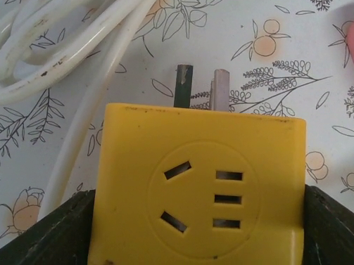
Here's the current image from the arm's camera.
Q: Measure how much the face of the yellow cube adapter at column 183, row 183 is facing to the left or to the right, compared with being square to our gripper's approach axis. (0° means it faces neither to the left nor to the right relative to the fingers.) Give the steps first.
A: Normal (right, down, forward): [-0.01, -0.05, -1.00]
Fingers: [0.05, -0.53, 0.85]
Result: 4 degrees to the right
